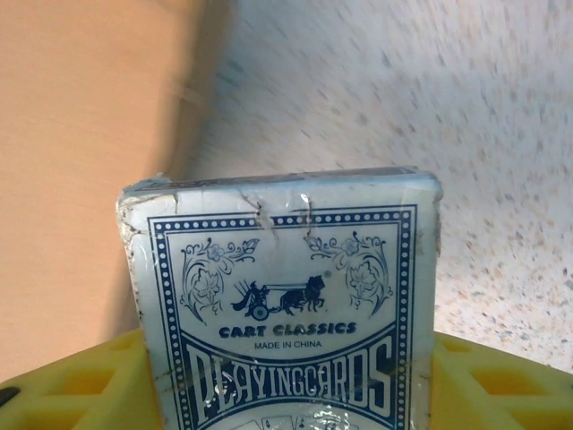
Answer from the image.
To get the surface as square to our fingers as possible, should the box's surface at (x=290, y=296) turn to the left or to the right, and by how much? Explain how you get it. Normal (right, down, forward): x=-0.04, y=0.17, z=-0.99
Fingers: x=0.01, y=-0.43, z=0.90
Result: Turn it 2° to the right
